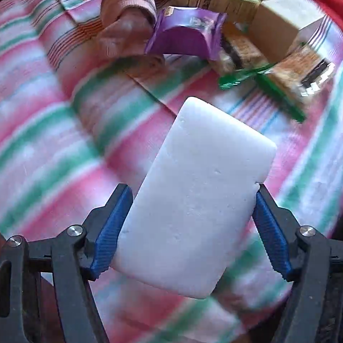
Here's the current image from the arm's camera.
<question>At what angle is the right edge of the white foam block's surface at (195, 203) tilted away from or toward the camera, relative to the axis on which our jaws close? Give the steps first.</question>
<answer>Normal (right, down, forward): x=0.03, y=-0.10, z=-0.99
Line between the fingertips: x=1.00, y=0.01, z=-0.07
Result: 6° away from the camera</answer>
